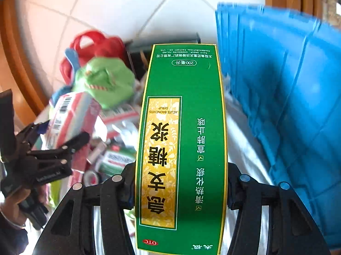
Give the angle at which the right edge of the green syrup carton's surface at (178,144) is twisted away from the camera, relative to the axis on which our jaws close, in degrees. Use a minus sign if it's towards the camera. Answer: -4
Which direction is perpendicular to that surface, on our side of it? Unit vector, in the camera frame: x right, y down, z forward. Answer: x=-0.14, y=-0.25, z=-0.96
